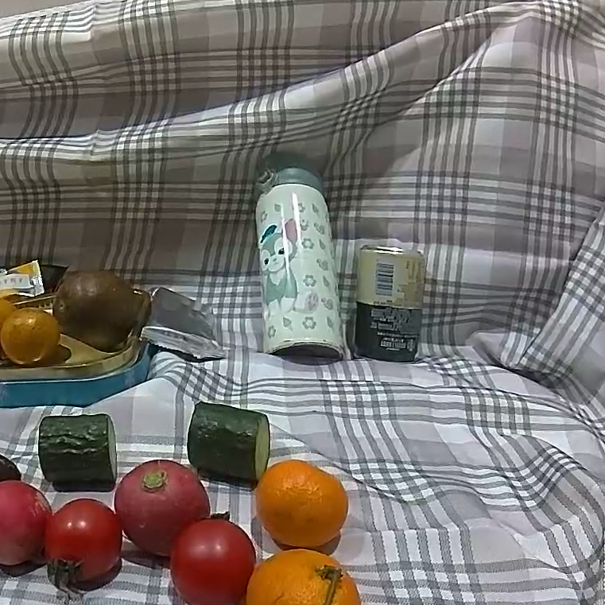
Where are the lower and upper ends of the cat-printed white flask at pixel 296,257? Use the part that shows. 305,362 and 283,154
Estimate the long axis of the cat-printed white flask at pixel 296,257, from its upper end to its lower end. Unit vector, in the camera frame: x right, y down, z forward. (0.07, 0.89, -0.45)
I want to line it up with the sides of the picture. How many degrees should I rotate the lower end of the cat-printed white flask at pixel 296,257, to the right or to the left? turn it 6° to the left
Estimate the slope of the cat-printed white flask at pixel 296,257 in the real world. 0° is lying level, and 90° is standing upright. 46°
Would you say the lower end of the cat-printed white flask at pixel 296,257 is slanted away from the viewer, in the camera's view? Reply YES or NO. NO
